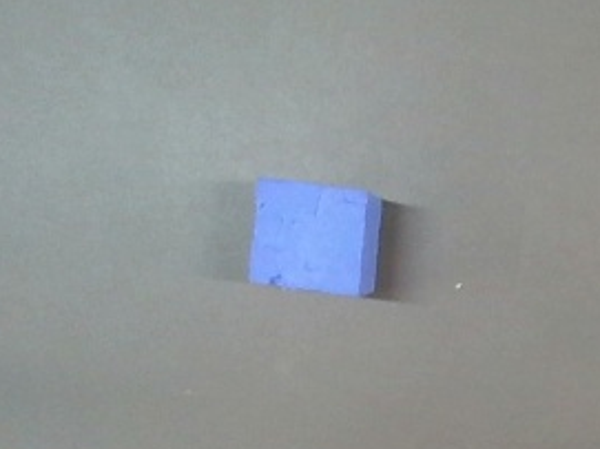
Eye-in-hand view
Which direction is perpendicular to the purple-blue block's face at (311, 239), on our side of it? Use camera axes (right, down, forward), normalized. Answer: [-0.20, -0.04, -0.98]
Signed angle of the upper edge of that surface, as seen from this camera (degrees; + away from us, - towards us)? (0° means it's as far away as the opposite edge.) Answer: 1
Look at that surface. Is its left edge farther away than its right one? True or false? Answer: true
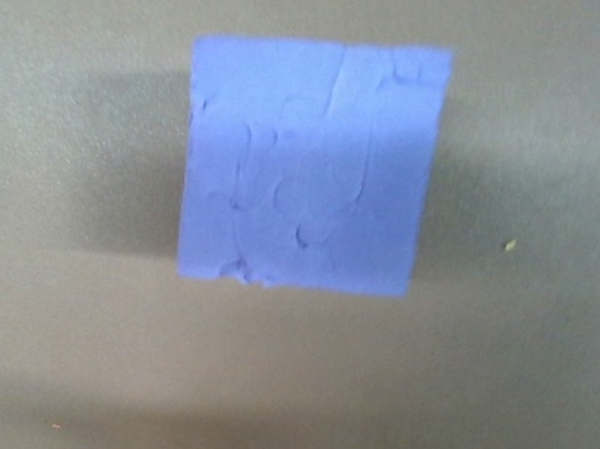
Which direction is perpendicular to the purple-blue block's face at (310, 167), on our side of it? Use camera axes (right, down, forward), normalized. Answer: [0.17, 0.08, -0.98]
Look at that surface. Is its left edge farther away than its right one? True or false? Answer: false
